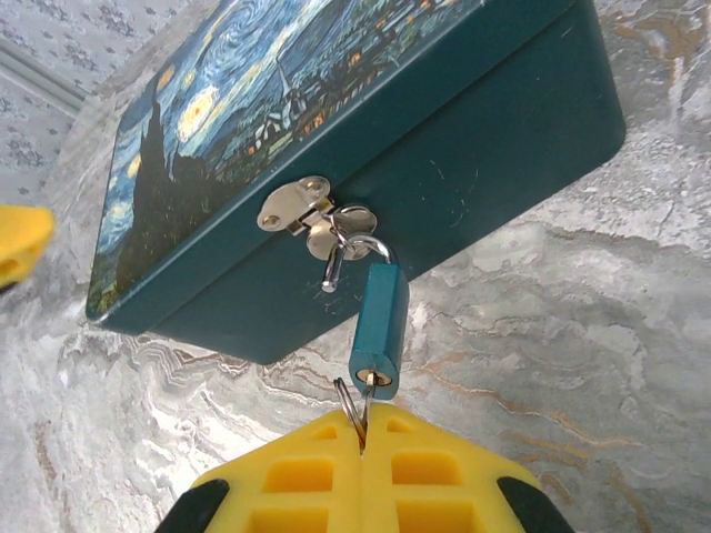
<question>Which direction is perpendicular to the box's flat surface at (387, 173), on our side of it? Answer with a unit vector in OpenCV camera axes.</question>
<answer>[0.25, 0.79, -0.57]</answer>
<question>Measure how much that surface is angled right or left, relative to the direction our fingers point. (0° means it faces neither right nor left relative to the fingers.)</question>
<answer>right by 15°</answer>
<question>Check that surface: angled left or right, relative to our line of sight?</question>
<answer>right</answer>
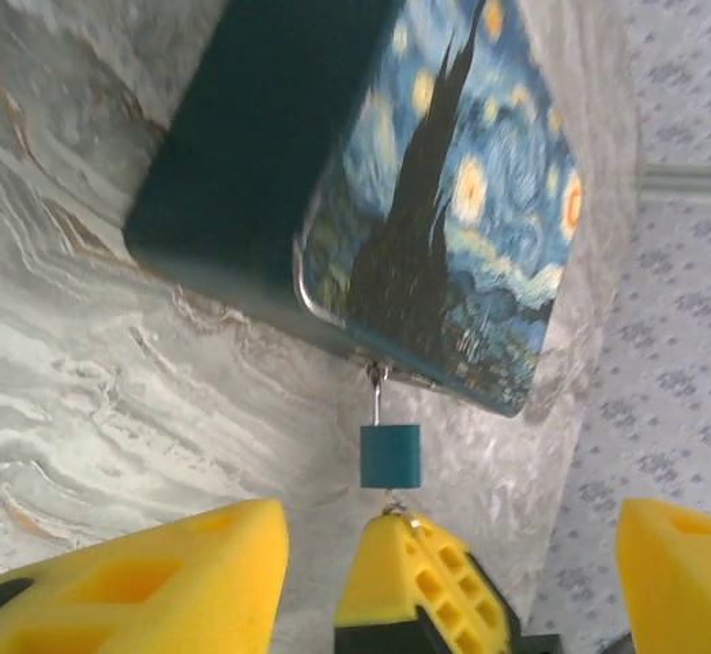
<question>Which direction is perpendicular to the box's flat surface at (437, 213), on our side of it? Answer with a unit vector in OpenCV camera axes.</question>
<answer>[0.76, 0.18, -0.62]</answer>
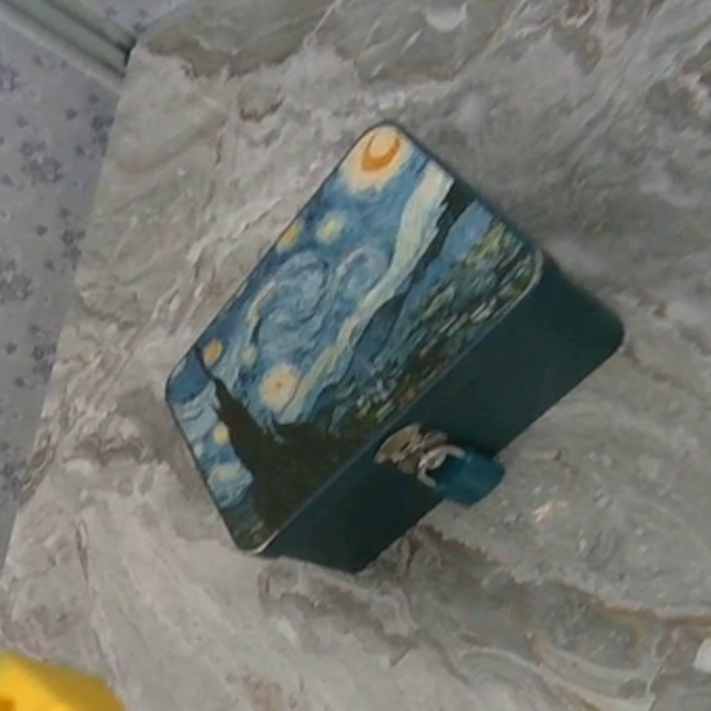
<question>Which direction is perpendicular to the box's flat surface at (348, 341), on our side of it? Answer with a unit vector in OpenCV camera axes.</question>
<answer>[-0.60, -0.32, -0.74]</answer>
